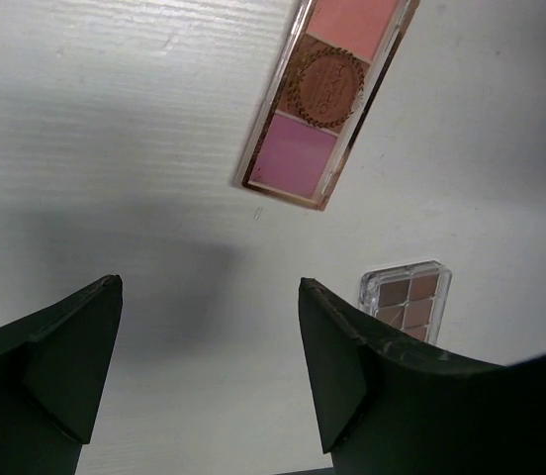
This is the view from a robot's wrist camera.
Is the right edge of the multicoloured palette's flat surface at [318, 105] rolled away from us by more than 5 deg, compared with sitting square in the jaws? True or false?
True.
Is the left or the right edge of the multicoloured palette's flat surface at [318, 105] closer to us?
Left.
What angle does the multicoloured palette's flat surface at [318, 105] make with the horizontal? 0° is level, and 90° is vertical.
1 deg.
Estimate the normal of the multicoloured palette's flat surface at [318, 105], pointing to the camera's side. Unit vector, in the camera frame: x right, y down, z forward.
[0.34, 0.39, -0.86]
